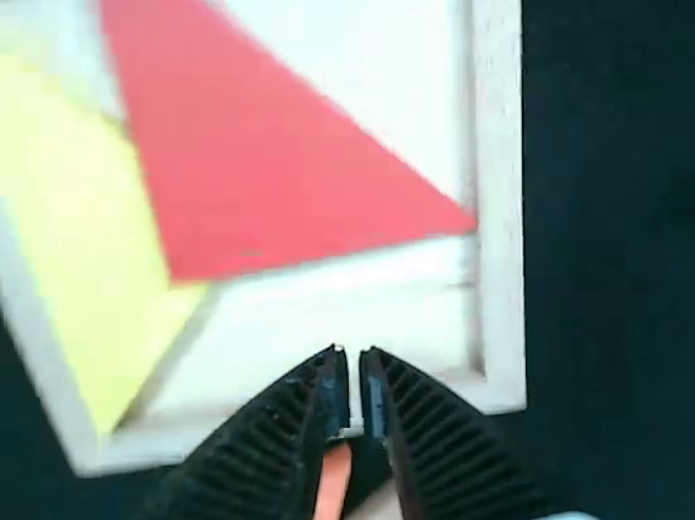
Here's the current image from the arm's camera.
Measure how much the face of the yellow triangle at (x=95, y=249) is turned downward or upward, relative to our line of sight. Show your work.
Normal (right, down, forward): x=0.04, y=0.37, z=-0.93
Result: Down by 22 degrees.
